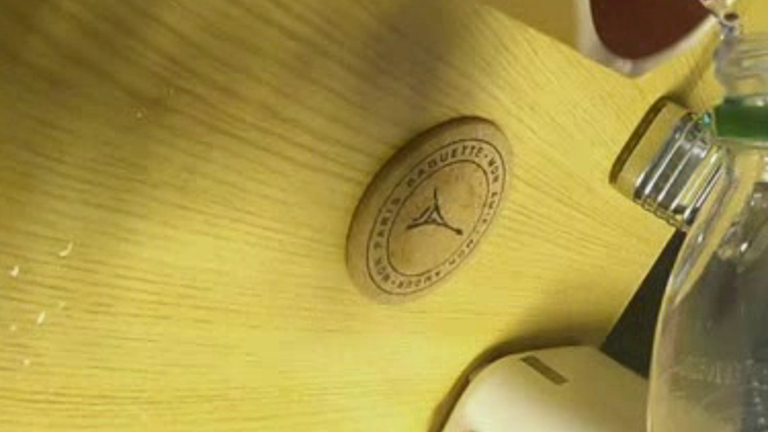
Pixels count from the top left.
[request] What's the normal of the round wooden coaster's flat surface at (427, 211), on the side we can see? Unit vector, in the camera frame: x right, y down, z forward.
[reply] x=0.62, y=0.48, z=-0.62
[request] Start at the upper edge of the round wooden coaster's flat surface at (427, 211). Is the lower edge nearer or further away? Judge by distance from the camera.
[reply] further away
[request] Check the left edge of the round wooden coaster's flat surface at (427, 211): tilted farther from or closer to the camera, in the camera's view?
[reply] closer to the camera
